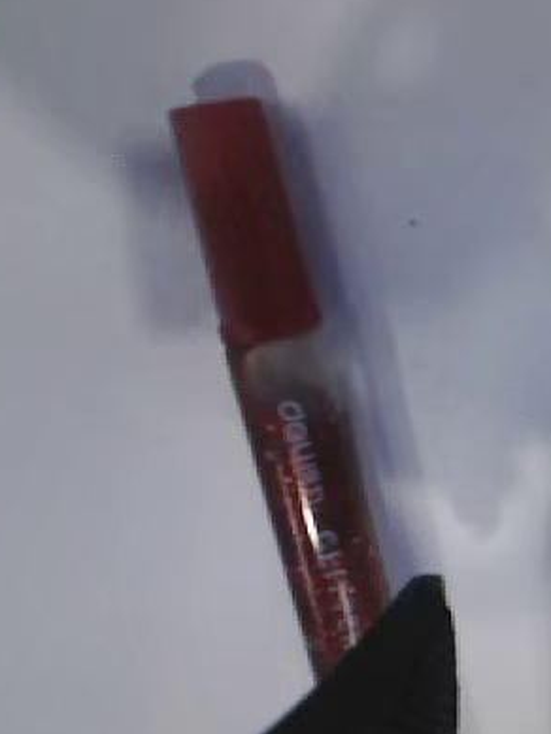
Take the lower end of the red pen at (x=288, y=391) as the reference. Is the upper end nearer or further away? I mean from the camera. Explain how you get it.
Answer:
Ends: upper (x=211, y=102); lower (x=360, y=664)
Axis, lower to upper (right, down, forward): x=-0.24, y=-0.96, z=-0.14
Result: nearer
